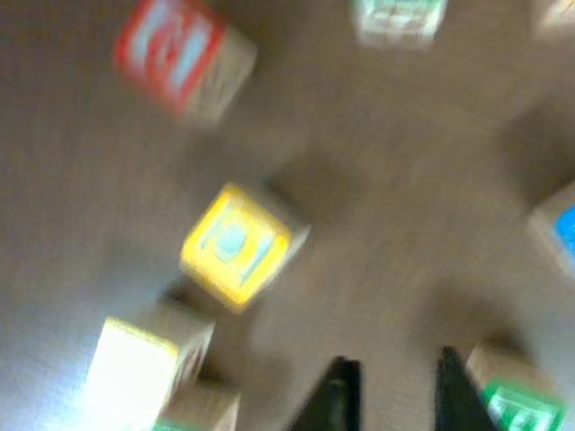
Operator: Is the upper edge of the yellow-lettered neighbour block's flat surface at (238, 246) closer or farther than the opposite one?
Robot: closer
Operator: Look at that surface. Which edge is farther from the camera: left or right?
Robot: the left edge
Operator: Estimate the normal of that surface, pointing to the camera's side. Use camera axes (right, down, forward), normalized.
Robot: x=-0.29, y=0.10, z=-0.95
